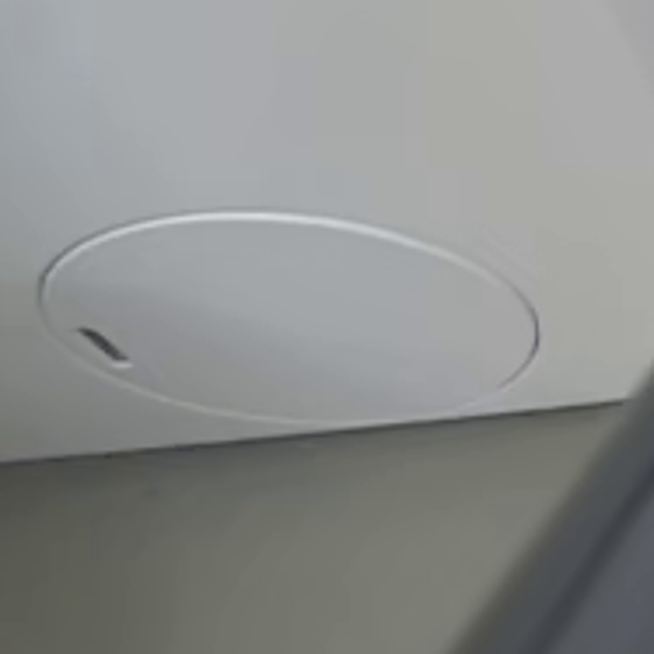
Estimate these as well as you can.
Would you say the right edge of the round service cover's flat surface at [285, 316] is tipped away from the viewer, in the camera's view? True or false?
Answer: False.
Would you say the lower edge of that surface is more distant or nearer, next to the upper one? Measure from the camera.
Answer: More distant.
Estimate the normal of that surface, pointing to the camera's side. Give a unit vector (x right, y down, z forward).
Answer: (-0.17, 0.88, -0.44)
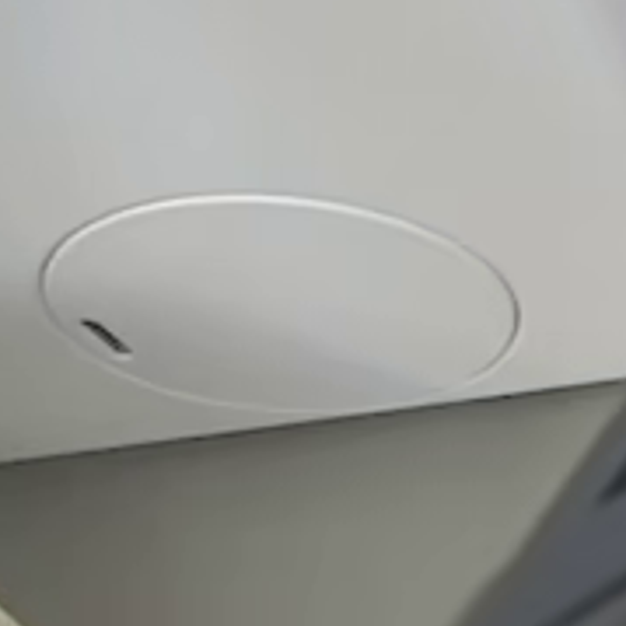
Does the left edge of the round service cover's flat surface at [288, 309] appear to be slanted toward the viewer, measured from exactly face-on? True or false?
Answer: False.
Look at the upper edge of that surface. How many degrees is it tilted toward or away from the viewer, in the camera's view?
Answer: Toward the viewer by 62 degrees.
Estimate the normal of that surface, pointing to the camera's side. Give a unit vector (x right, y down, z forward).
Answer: (-0.11, 0.88, -0.47)
